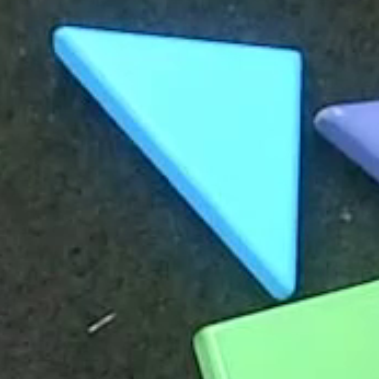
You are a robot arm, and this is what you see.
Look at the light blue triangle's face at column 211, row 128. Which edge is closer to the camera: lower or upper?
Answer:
lower
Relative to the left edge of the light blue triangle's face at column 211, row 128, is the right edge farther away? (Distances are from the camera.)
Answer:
yep
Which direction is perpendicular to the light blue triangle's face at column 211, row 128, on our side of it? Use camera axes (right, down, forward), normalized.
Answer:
[0.12, -0.22, -0.97]
